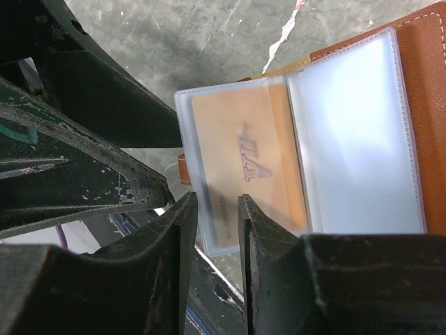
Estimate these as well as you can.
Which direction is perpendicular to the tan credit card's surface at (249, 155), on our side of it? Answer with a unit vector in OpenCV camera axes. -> (0.20, 0.09, -0.98)
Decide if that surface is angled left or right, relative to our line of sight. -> Right
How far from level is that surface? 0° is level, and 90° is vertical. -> 48 degrees
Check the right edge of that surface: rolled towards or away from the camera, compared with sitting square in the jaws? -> Away from the camera
